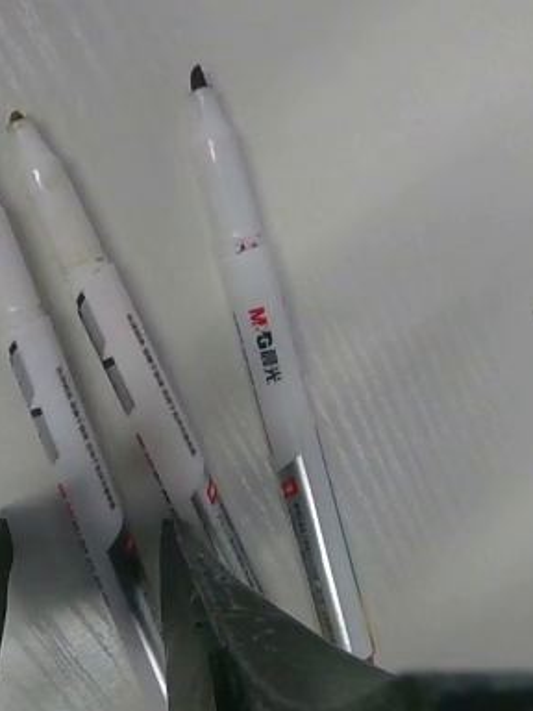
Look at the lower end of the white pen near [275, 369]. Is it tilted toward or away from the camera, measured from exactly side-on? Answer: Away
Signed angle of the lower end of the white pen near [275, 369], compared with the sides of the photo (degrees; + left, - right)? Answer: -15
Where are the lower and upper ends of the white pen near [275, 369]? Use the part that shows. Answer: [351, 661] and [194, 67]
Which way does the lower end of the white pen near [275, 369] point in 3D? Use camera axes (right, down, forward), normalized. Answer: [0.26, 0.95, 0.20]
